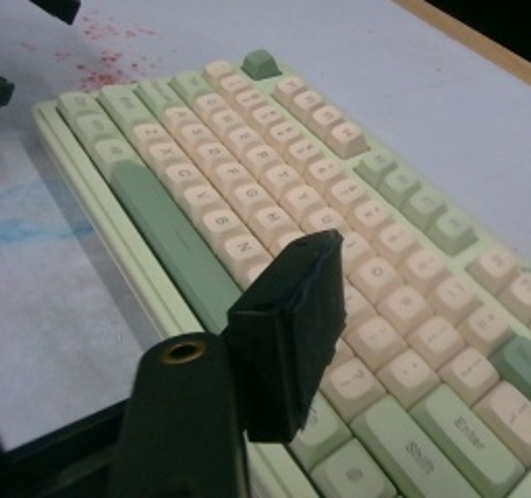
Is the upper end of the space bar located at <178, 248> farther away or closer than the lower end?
farther away
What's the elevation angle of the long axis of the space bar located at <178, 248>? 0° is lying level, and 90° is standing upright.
0 deg
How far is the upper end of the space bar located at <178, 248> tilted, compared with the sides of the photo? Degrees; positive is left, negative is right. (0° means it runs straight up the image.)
35
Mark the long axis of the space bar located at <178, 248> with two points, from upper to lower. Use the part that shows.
<119, 164> and <232, 323>
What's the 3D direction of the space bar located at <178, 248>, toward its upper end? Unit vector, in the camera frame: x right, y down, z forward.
[-0.49, -0.62, 0.62]
